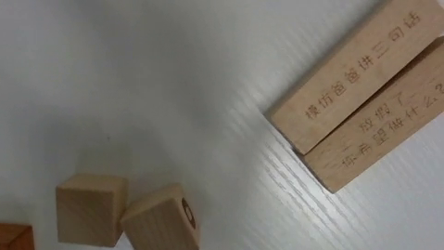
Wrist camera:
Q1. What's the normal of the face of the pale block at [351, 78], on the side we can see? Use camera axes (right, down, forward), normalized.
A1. x=0.05, y=0.08, z=-1.00

